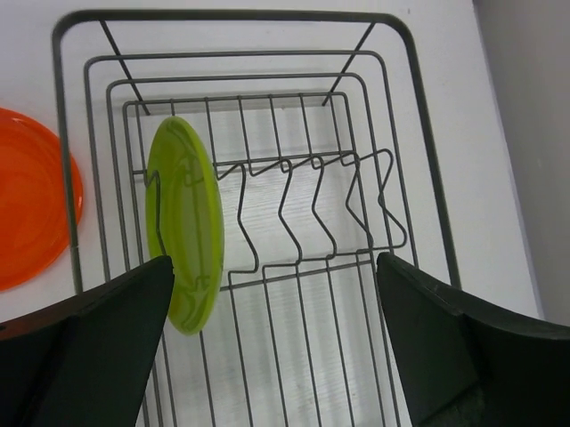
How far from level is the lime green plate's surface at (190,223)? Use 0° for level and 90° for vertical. 68 deg
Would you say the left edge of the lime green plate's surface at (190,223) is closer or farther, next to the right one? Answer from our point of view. farther
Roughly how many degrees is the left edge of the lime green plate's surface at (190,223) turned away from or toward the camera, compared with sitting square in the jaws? away by 53 deg
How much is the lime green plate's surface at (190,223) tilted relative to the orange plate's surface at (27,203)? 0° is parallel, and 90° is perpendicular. 67 deg
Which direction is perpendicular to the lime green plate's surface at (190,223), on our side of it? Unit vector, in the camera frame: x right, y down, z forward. (-0.81, 0.06, -0.59)
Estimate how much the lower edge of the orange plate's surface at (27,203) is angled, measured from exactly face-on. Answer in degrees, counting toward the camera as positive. 8
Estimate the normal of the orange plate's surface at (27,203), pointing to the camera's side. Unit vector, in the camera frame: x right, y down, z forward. (0.20, -0.11, -0.97)
